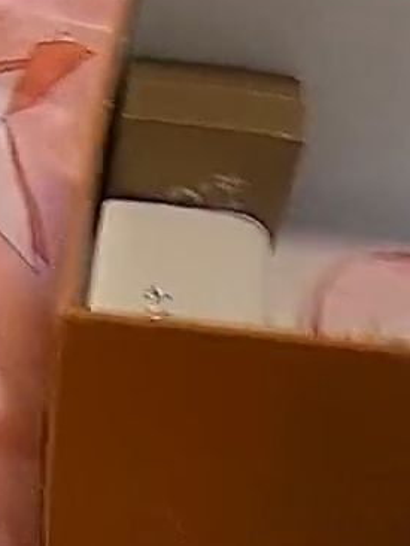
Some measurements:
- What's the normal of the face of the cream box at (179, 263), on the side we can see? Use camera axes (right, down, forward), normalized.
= (0.24, -0.77, -0.59)
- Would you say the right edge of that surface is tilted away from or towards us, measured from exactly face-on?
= away
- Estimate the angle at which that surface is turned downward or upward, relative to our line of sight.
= up by 53°
